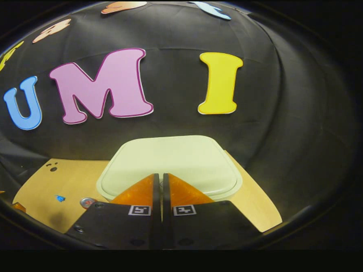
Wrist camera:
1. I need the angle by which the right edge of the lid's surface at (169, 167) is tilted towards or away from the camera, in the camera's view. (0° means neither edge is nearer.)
towards by 4°
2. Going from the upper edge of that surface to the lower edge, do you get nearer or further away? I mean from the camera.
nearer
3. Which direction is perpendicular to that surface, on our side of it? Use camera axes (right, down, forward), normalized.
x=-0.01, y=-0.90, z=-0.44
